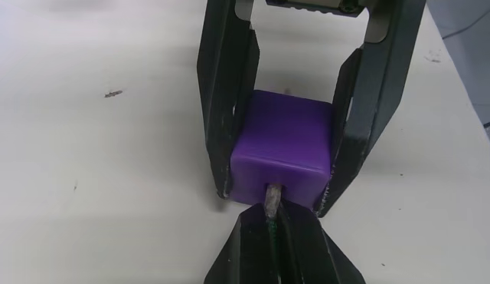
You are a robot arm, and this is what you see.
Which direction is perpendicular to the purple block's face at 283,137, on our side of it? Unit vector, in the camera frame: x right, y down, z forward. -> [0.03, -0.68, -0.73]
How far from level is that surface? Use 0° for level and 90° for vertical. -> 5°
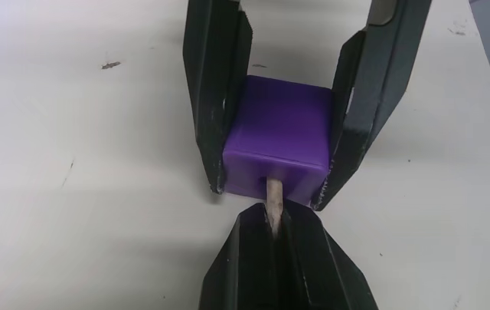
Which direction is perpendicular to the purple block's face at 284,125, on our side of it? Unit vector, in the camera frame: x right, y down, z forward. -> [0.02, -0.55, -0.84]
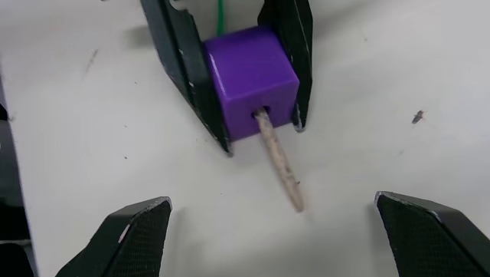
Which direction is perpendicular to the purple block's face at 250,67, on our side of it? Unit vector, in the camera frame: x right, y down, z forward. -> [-0.05, -0.47, -0.88]
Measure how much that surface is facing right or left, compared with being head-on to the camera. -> left by 2°
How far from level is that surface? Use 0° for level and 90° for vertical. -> 1°
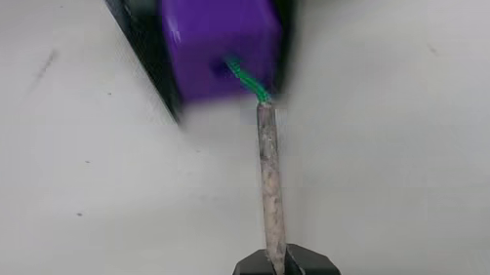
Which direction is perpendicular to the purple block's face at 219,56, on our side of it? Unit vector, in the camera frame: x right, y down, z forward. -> [0.21, 0.79, -0.58]
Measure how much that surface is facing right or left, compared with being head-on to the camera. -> right by 14°
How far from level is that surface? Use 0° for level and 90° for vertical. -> 88°
